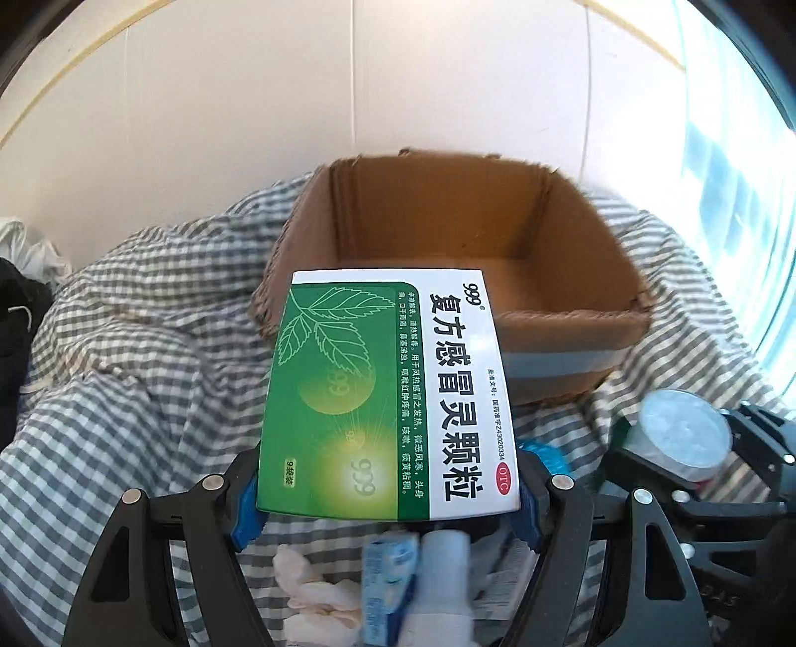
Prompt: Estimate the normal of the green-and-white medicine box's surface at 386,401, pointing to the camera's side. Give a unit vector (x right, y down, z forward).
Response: (0.02, -0.55, -0.84)

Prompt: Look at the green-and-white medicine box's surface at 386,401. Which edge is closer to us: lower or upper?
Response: The lower edge

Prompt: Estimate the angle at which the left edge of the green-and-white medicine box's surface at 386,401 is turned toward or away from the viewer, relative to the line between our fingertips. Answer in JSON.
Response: {"direction": "away", "degrees": 2}

